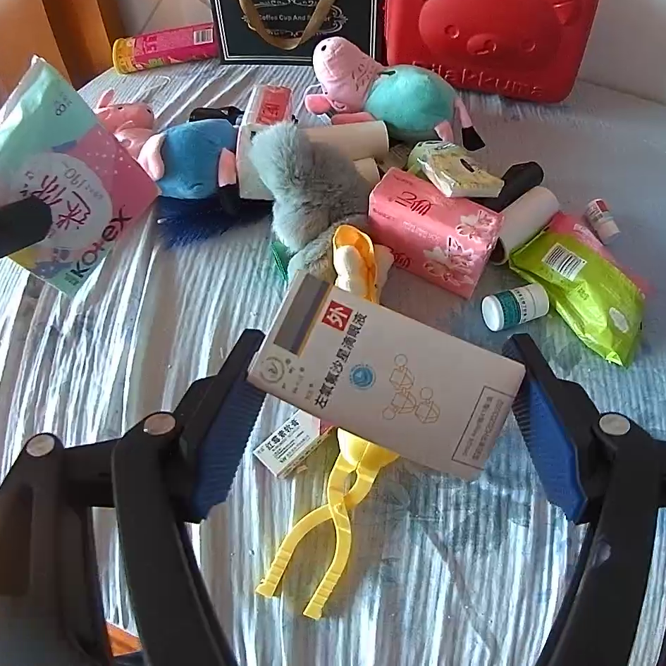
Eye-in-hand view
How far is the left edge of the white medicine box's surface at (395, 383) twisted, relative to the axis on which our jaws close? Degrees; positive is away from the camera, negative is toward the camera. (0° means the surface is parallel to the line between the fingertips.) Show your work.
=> Normal (right, down, forward): [-0.14, -0.13, -0.98]
Line between the fingertips: [0.99, 0.02, -0.11]
Result: 2
